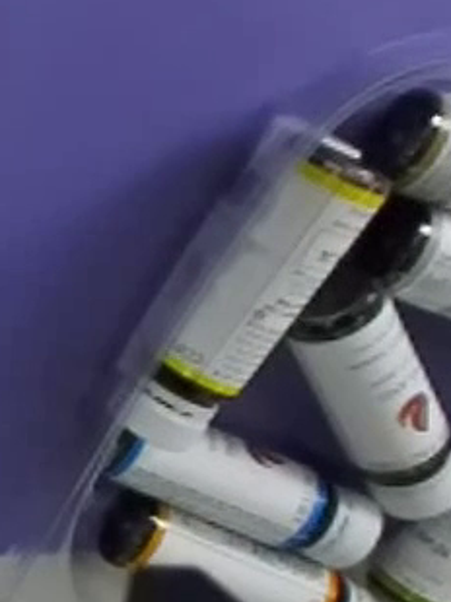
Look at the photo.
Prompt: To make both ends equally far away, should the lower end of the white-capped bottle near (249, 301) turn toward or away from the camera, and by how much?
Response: turn it toward the camera by 9°

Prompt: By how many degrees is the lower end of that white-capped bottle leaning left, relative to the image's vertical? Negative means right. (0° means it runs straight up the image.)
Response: 36

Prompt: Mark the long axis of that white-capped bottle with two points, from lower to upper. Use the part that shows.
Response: (146, 442) and (360, 150)

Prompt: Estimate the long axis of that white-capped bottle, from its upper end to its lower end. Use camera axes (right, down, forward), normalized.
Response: [-0.52, 0.84, 0.17]

